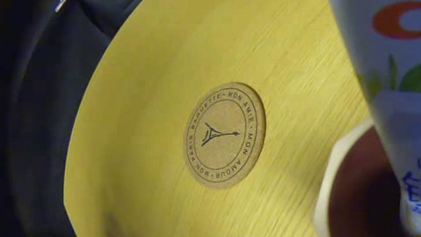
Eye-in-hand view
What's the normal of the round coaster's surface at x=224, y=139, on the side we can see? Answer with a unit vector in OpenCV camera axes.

[-0.69, -0.27, -0.67]

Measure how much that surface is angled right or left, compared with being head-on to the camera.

43 deg left

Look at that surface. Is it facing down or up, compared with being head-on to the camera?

up

